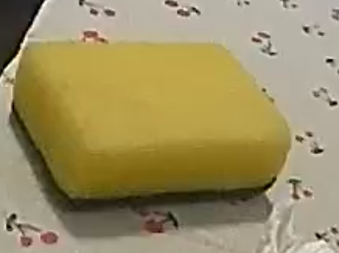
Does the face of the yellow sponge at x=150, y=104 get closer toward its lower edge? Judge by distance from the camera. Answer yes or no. Yes
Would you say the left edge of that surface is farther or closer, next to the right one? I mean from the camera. Closer
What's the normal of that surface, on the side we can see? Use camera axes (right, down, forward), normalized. [0.30, -0.76, -0.58]
